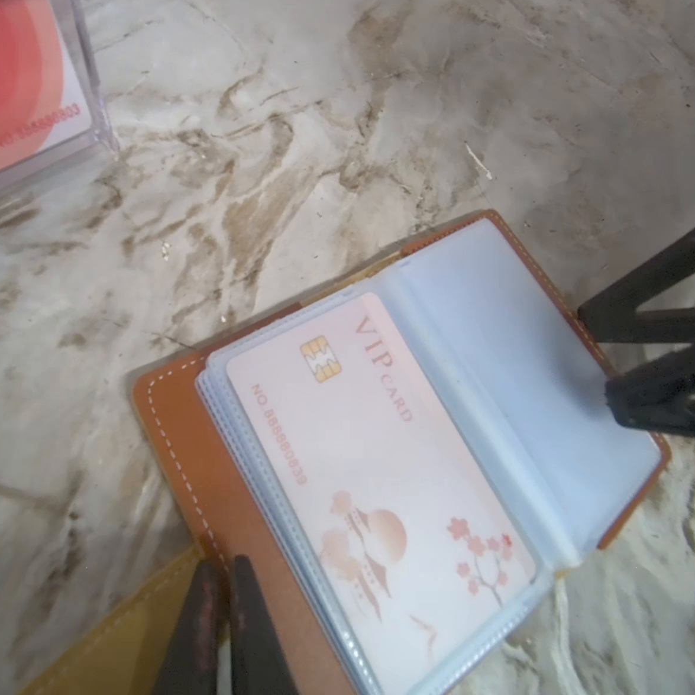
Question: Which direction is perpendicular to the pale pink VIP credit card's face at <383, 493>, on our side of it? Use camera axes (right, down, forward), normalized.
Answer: x=0.43, y=-0.34, z=-0.83

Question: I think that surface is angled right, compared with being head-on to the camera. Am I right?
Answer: yes

